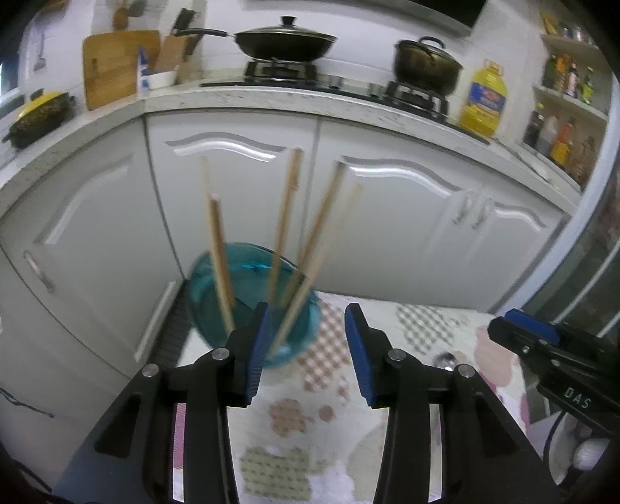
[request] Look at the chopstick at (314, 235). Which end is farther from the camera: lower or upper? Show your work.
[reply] Ends: lower (283, 307); upper (344, 163)
Axis, upper to lower (right, down, forward): [-0.37, 0.85, 0.38]
Result: lower
